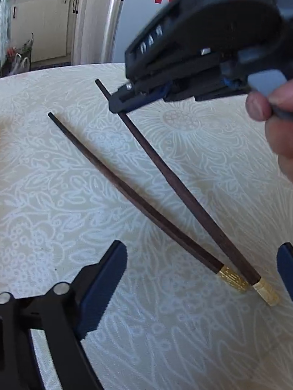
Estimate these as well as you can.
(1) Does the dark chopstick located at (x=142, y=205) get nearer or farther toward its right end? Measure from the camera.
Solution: Nearer.
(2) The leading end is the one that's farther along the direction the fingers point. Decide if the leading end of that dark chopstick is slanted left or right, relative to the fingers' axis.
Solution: Left.
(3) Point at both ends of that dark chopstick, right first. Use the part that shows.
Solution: (x=246, y=288) and (x=49, y=113)
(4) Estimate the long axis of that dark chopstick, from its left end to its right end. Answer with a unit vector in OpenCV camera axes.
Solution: (0.70, 0.60, -0.39)
